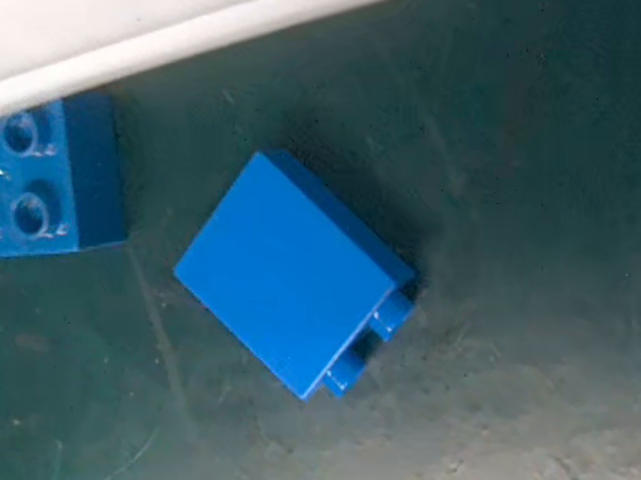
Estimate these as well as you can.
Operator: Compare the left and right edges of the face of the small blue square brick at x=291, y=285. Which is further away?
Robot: left
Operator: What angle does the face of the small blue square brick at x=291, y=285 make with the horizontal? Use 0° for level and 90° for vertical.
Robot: 1 degree
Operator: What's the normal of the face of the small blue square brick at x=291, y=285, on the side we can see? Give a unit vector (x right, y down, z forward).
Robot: [-0.33, 0.08, -0.94]
